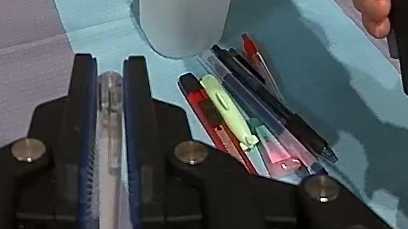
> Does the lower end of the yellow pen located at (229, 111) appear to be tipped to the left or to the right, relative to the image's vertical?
to the right
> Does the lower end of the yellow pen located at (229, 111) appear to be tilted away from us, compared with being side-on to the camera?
no
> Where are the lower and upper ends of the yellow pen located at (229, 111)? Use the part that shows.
(252, 148) and (205, 74)
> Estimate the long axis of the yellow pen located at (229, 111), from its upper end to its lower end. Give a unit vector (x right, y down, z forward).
[0.48, 0.80, -0.36]
